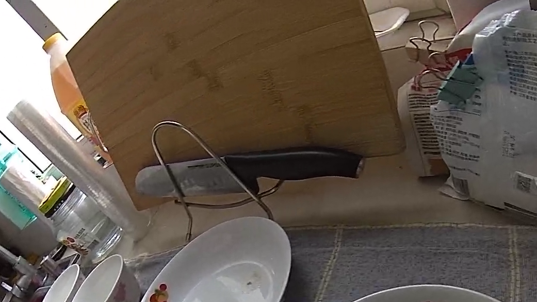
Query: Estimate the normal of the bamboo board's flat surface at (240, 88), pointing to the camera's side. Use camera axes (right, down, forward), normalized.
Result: (-0.52, 0.30, -0.80)
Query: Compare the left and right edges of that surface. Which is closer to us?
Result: The right edge.
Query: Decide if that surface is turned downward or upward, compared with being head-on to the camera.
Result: Downward.
